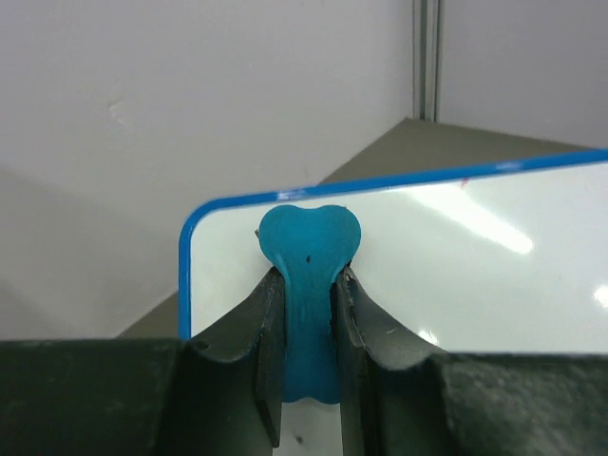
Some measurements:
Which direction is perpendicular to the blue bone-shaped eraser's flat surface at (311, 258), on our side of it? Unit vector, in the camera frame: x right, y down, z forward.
(-0.07, -0.21, -0.97)
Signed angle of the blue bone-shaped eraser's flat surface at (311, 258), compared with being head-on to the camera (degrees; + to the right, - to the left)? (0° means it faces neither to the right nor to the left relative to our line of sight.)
-3
